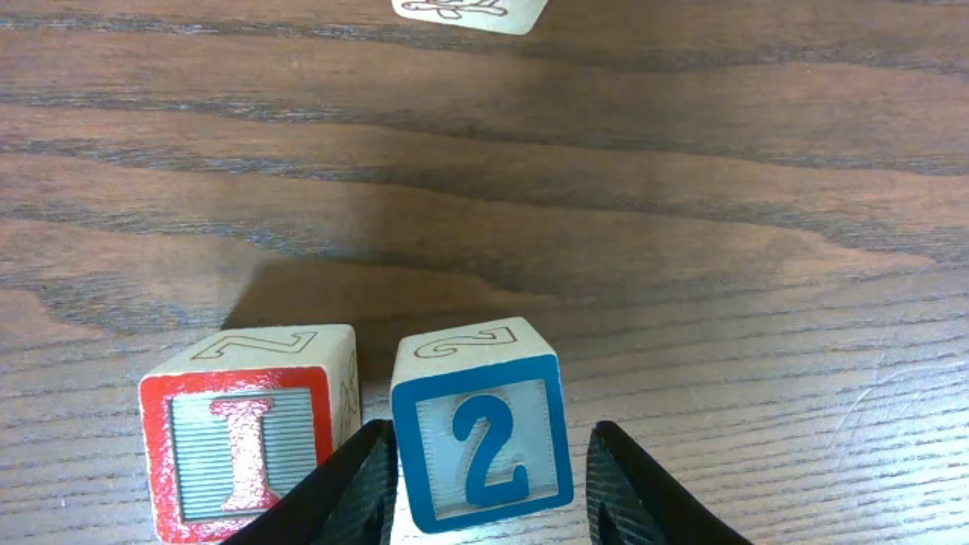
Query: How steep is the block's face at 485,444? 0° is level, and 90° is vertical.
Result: 7°
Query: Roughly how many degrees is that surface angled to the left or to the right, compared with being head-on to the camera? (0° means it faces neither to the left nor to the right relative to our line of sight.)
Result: 9° to the right
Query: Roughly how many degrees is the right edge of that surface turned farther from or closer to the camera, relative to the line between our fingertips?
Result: 8° farther from the camera
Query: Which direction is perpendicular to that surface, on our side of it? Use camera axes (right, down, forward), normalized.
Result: [0.14, 0.00, -0.99]
